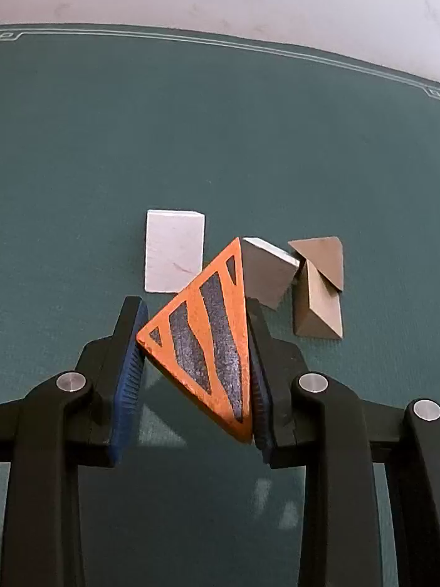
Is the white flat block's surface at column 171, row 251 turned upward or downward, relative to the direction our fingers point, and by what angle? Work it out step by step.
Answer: Normal (right, down, forward): x=0.18, y=0.25, z=-0.95
Fingers: x=-0.09, y=-0.47, z=0.88
Result: upward by 14°
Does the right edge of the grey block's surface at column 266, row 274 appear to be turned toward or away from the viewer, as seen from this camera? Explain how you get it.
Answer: Normal (right, down, forward): x=-0.41, y=0.69, z=-0.59
Result: toward the viewer
